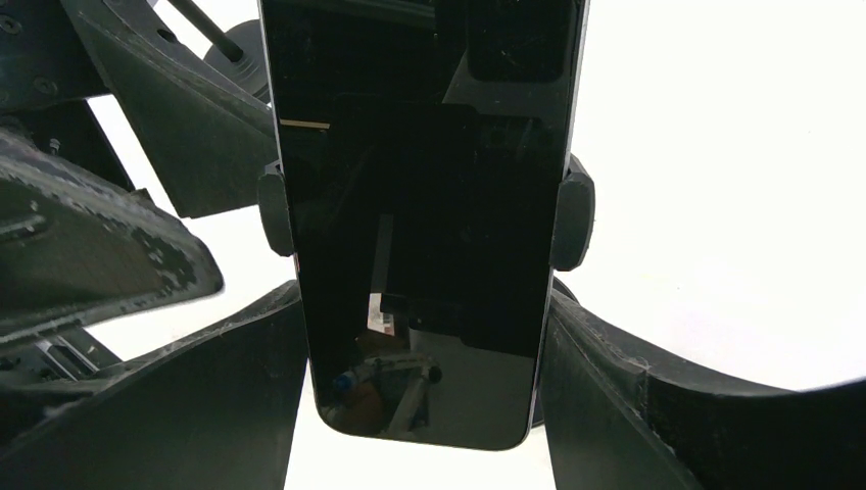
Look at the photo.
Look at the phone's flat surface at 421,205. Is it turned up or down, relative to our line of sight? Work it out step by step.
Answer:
Normal (right, down, forward): [-0.06, 0.39, -0.92]
Result: Down.
